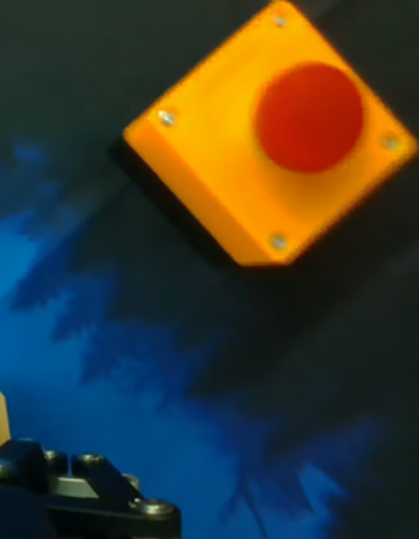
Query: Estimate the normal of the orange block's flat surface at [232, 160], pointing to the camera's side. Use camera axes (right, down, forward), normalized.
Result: x=0.36, y=0.00, z=-0.93
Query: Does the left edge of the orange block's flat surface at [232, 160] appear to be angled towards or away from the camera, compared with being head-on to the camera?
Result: Towards
